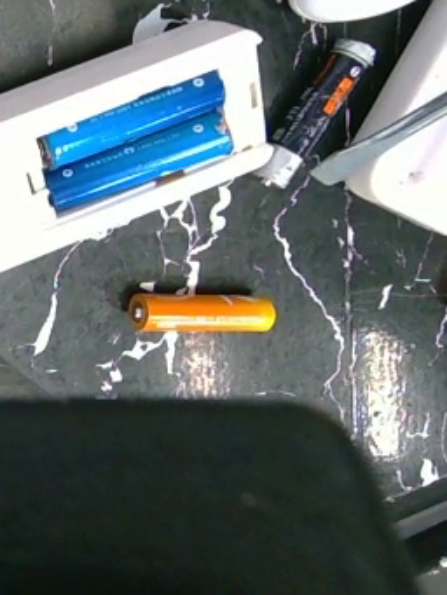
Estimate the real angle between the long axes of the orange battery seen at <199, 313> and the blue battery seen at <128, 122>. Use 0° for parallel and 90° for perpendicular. 26°.
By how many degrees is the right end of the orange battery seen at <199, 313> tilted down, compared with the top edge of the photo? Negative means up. 1
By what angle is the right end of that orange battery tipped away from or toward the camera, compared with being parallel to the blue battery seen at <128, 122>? Away by 15°.
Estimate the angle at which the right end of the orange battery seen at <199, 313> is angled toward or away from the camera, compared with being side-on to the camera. Away by 35°.
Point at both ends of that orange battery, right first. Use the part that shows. <275, 314> and <128, 312>
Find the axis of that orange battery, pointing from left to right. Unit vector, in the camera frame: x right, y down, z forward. [0.80, -0.01, 0.59]
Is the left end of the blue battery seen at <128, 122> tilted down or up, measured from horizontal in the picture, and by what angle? Down by 21°.
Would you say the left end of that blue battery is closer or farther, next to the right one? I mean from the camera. Closer.
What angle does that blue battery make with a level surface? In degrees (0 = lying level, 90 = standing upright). 4°.
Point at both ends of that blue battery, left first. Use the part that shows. <40, 156> and <223, 86>
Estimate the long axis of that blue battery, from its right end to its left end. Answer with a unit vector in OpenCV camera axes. [-0.85, 0.39, -0.36]
